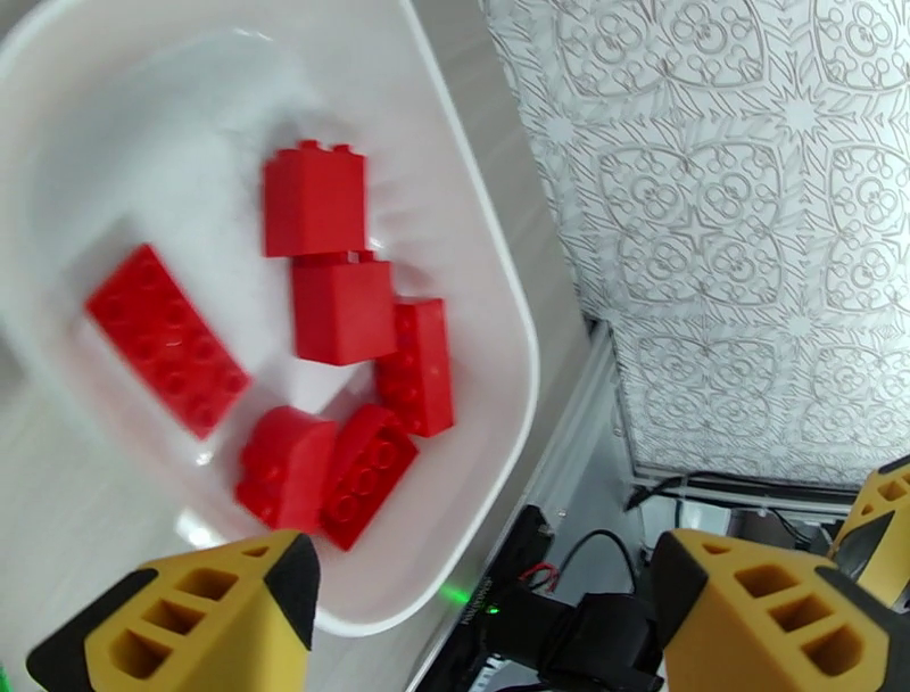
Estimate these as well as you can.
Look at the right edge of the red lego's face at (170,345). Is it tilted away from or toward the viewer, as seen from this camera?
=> away
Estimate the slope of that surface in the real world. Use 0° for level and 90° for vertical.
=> 2°
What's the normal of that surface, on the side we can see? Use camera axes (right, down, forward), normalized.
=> x=0.78, y=0.08, z=-0.62
